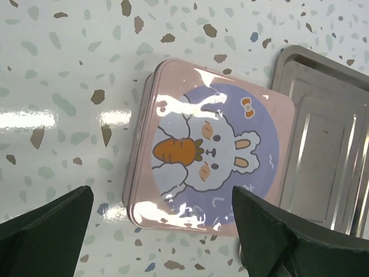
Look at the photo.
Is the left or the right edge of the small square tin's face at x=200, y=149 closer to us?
the left edge

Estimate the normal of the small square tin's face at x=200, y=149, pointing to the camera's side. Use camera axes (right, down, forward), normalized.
x=0.35, y=0.02, z=-0.94

